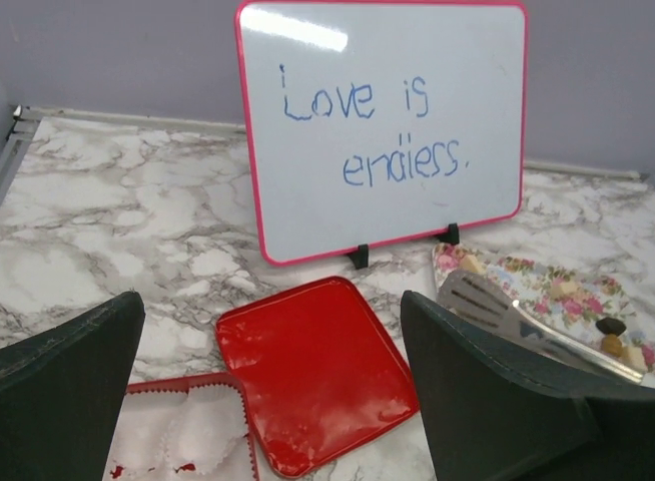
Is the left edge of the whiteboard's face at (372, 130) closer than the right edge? Yes
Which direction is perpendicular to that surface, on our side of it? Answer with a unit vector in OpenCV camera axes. (0.44, 0.19, -0.88)
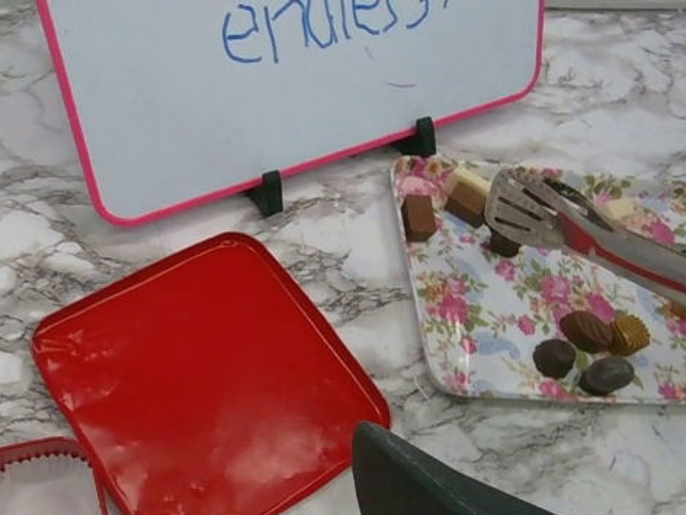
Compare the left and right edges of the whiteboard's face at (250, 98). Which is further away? The right edge
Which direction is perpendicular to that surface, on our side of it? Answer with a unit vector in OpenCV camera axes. (0.60, 0.22, -0.77)
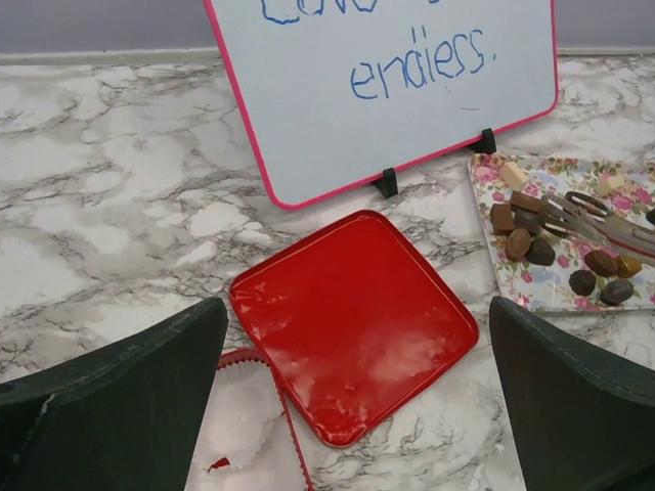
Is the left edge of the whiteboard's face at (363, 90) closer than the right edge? Yes
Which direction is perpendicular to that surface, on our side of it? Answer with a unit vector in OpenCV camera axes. (0.40, 0.25, -0.88)
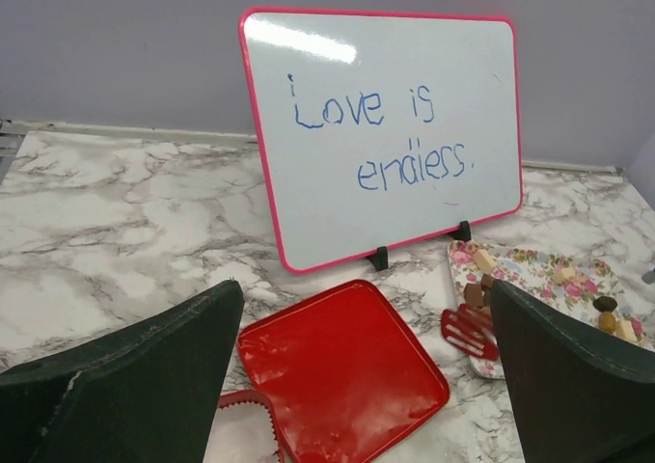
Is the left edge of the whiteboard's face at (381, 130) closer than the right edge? Yes
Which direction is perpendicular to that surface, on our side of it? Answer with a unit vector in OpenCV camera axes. (0.41, 0.13, -0.90)
